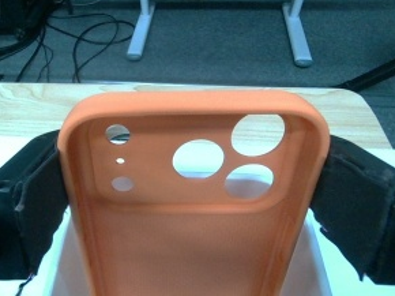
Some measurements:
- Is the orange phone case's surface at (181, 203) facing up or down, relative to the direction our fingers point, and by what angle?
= Down by 6°
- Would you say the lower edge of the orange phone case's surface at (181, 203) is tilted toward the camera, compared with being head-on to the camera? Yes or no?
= No
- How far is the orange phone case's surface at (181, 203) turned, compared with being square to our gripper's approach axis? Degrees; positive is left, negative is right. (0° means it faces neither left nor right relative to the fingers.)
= 2
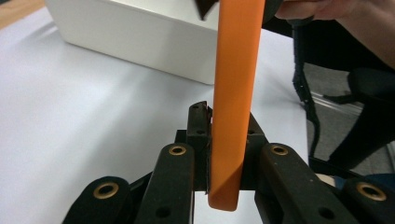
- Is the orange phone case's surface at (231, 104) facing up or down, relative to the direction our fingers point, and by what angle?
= Down by 2°
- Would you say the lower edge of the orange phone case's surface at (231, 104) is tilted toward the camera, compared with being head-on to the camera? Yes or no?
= No
